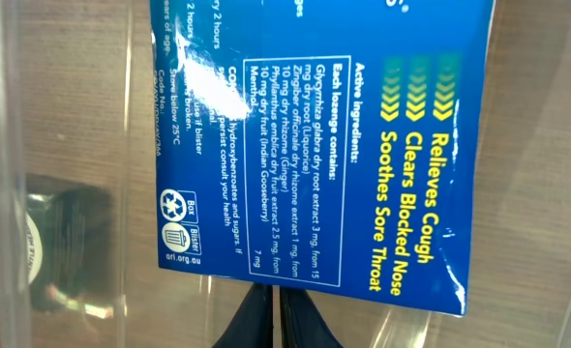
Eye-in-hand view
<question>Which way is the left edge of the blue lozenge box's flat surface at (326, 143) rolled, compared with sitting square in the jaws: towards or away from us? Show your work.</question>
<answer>Normal (right, down, forward): x=-0.19, y=0.16, z=-0.97
Line between the fingertips: x=1.00, y=0.01, z=0.00
Result: away</answer>
